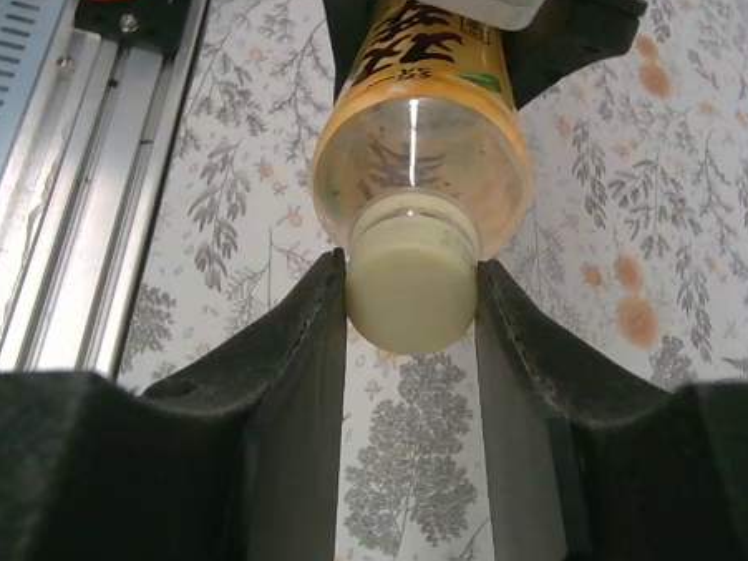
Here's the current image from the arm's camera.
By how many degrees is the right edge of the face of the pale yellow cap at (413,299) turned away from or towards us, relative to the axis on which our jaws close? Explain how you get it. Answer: Normal (right, down, forward): x=-0.05, y=0.48, z=-0.88
Line between the fingertips: x=1.00, y=0.01, z=-0.08
Result: Away from us by 1 degree.
